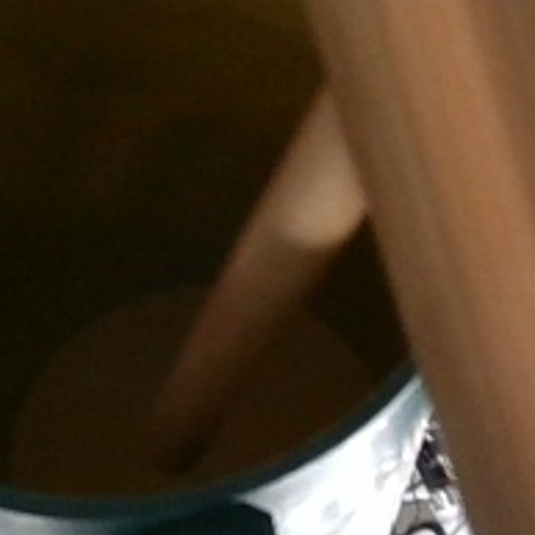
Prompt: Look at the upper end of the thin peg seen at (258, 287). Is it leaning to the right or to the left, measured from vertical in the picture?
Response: Right

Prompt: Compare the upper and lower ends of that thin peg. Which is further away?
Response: Lower

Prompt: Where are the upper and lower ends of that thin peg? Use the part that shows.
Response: (364, 109) and (154, 462)

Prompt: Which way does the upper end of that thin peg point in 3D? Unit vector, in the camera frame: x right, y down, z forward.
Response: (0.33, -0.56, -0.76)

